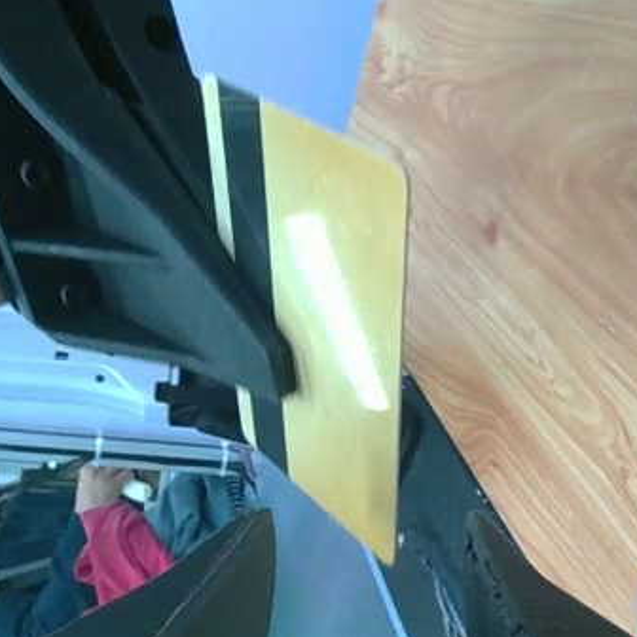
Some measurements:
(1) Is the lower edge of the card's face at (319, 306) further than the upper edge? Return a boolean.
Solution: True
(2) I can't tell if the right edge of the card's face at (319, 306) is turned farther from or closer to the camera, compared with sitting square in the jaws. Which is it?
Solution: Closer
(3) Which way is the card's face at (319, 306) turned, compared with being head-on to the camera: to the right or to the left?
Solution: Left
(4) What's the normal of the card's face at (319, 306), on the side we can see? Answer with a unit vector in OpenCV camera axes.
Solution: (-0.76, 0.34, -0.55)
